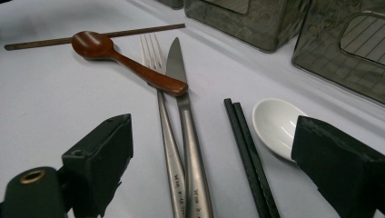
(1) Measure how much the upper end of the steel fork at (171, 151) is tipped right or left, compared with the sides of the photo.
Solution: Left by 11 degrees
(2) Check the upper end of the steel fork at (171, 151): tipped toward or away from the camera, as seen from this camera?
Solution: Away
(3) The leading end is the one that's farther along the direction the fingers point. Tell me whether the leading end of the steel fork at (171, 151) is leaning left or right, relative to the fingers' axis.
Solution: Left
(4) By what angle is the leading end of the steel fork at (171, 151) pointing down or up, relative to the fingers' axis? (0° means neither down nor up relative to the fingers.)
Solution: Up by 31 degrees
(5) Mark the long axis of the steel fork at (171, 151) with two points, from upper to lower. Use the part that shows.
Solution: (159, 91) and (184, 217)
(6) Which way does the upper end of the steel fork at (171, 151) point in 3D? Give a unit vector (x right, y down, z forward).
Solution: x=-0.24, y=-0.73, z=0.64
